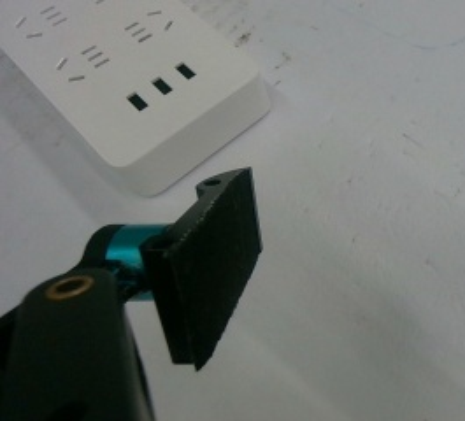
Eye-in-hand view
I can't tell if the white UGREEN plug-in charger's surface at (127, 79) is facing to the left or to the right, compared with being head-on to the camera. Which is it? to the left
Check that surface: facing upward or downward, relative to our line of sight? upward
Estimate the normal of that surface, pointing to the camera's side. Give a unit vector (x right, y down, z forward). [-0.29, -0.41, -0.86]
